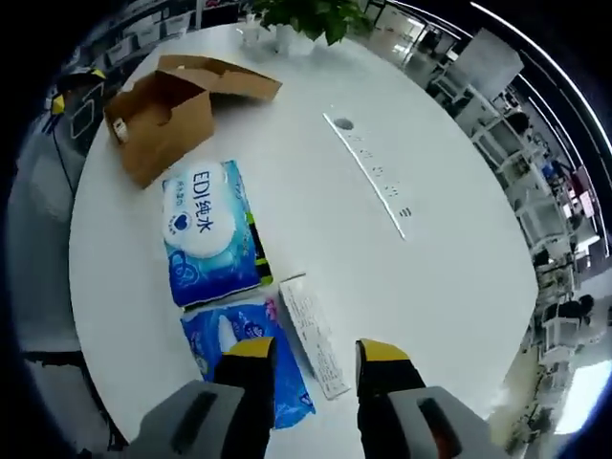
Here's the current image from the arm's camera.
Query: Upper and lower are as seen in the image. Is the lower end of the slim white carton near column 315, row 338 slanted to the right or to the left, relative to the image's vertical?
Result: To the right.
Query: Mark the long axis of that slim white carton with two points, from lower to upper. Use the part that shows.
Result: column 338, row 397 and column 293, row 277
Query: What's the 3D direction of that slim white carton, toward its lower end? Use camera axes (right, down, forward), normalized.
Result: [0.32, 0.89, -0.33]
